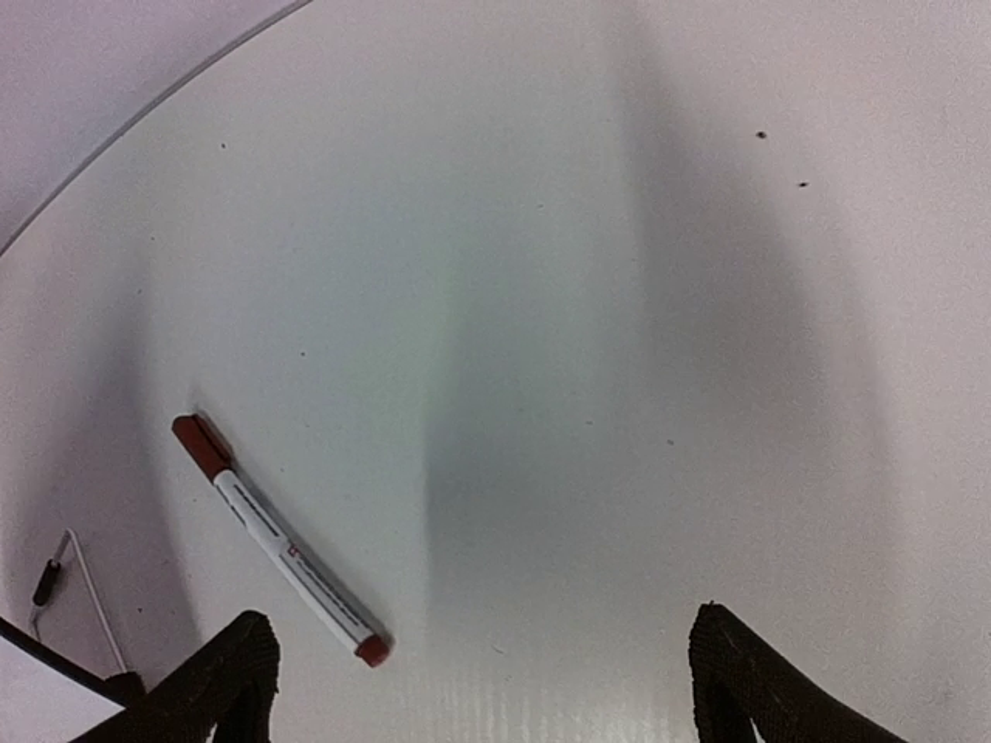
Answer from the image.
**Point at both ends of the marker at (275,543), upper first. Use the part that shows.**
(181,414) and (382,661)

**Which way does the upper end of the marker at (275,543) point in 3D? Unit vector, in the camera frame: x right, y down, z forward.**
(-0.74, -0.54, 0.40)

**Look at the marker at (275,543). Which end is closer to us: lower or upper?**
The lower end.

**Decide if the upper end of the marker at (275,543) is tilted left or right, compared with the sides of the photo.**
Left.

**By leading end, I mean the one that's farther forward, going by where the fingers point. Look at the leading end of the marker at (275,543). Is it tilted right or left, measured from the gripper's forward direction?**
Left.

